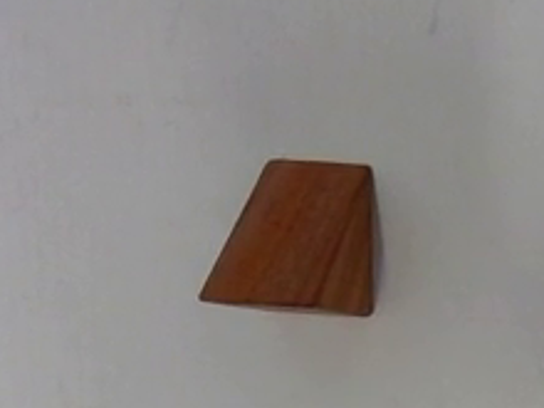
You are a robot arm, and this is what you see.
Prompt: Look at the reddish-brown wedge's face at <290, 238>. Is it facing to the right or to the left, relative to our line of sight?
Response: left

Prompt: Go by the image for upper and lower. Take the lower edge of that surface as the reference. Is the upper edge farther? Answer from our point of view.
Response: yes

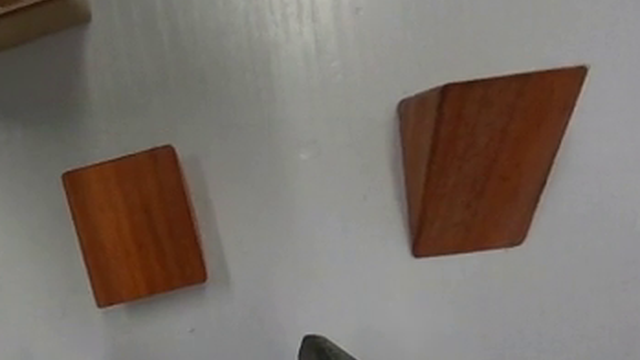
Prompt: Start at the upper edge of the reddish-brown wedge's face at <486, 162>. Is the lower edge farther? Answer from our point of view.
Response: yes

